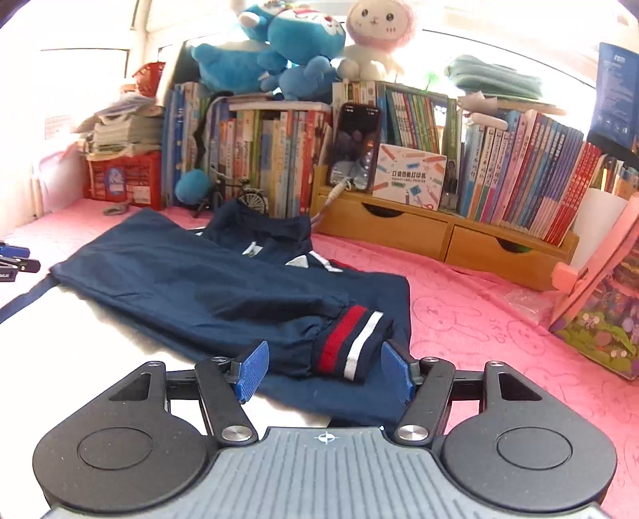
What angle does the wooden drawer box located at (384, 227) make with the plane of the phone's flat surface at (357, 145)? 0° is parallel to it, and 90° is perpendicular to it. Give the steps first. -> Ends: left (321, 212); right (446, 244)
Axis, right to left (right, down, forward): (-0.94, -0.25, 0.24)
Other normal: (-0.26, 0.17, -0.95)
Result: 2°
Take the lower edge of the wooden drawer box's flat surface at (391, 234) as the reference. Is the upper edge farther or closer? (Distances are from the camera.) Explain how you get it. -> Normal (right, down, forward): (-0.31, 0.26, -0.92)
Result: Closer
